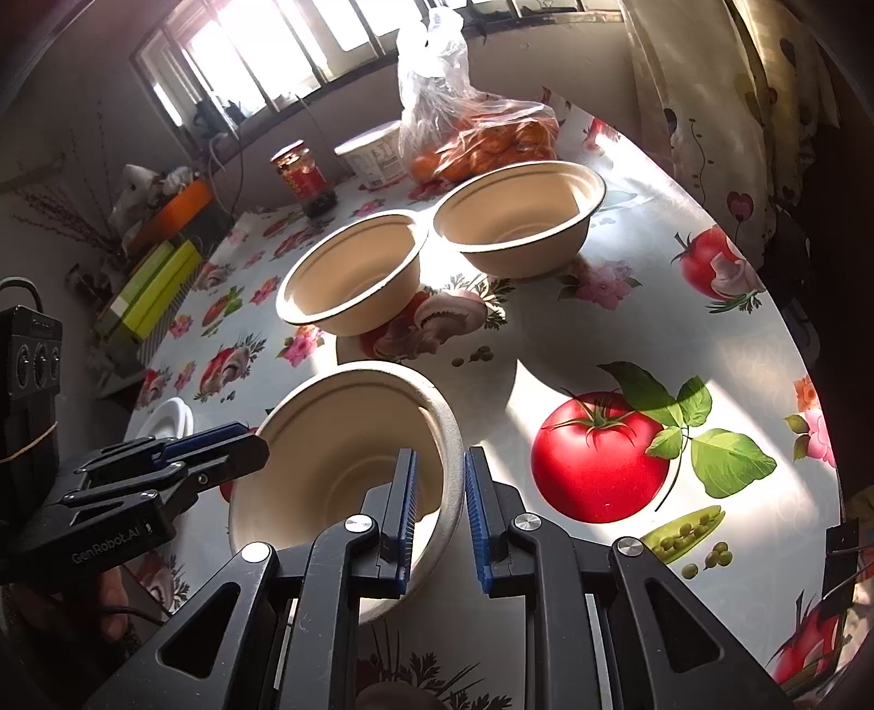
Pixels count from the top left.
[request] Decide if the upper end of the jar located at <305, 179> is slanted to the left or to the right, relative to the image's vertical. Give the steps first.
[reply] Ends: upper <286, 146>; lower <324, 213>
Result: left
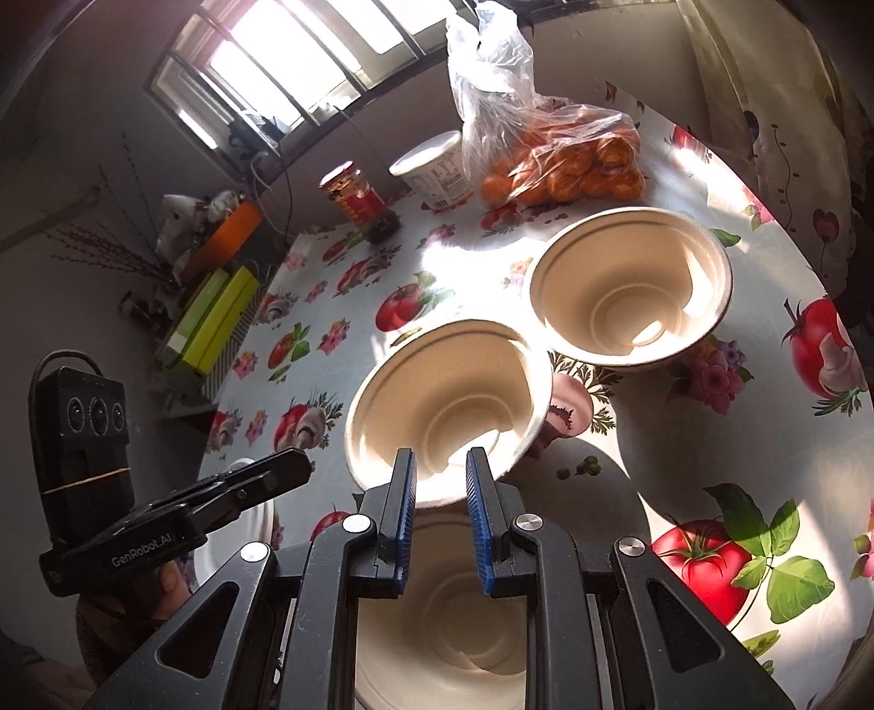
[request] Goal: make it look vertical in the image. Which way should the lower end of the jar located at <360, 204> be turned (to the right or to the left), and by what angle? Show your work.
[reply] Ends: lower <388, 238>; upper <332, 170>
Result: turn it 40 degrees left
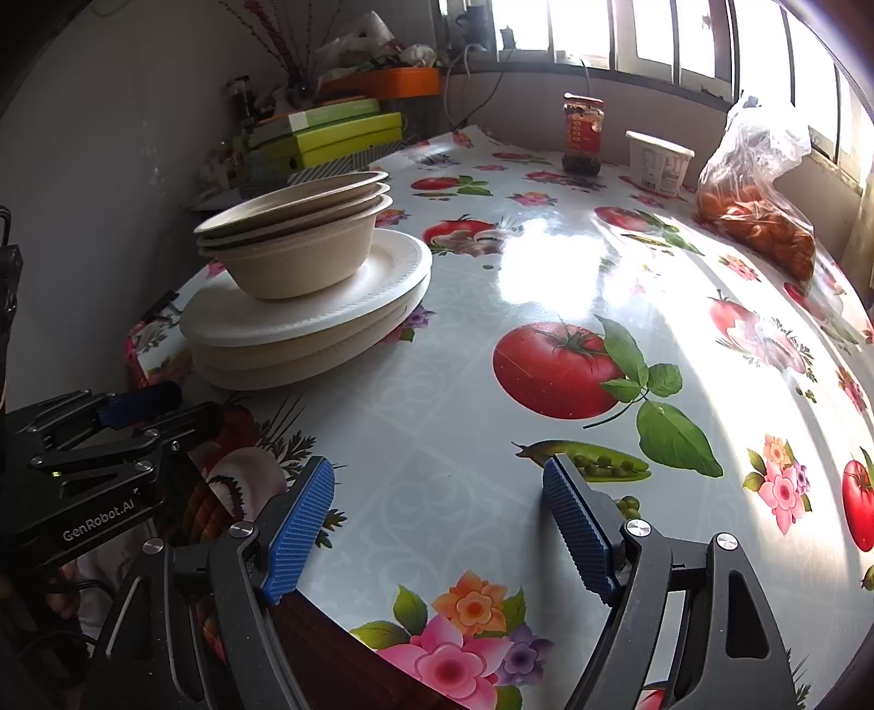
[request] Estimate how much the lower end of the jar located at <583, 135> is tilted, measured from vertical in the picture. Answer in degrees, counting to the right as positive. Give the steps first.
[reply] Ends: lower <580, 175>; upper <585, 95>
Result: -3
